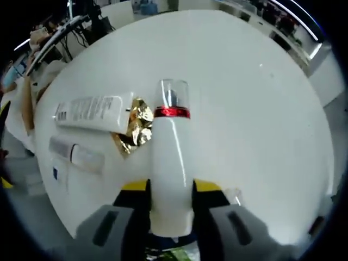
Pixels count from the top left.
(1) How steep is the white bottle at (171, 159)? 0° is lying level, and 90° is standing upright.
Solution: 2 degrees
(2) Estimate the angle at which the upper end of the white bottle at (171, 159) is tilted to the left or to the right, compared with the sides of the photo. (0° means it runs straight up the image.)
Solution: Right by 1 degree
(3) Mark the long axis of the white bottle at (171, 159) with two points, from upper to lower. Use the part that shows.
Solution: (172, 79) and (170, 237)
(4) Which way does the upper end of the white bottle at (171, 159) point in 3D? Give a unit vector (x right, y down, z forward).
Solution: (0.01, -0.95, 0.32)
